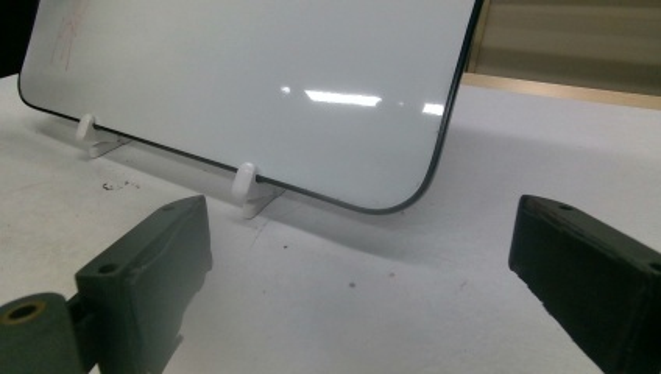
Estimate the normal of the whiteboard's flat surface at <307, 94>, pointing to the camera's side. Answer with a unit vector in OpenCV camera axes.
x=-0.37, y=-0.08, z=-0.93

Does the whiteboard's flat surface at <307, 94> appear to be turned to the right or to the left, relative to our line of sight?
Left.

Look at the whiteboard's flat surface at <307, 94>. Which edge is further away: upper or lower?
Upper.

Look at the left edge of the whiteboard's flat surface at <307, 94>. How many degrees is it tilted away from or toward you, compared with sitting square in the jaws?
22 degrees away.

